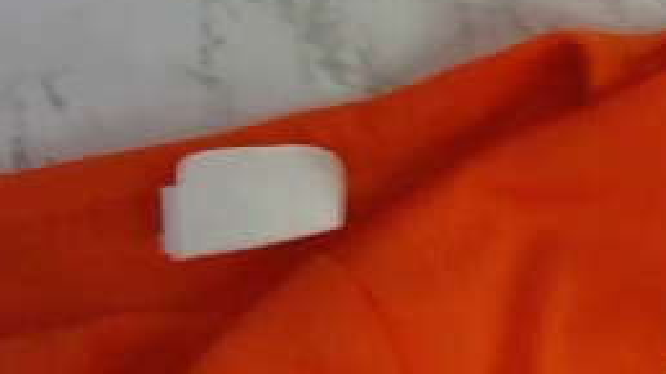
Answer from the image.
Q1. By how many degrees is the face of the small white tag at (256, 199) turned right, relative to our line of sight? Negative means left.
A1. 13

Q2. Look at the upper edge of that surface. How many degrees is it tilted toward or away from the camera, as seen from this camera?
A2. 7 degrees toward the camera.

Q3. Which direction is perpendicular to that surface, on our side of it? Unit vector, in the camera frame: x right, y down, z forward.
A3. [0.27, 0.11, -0.96]

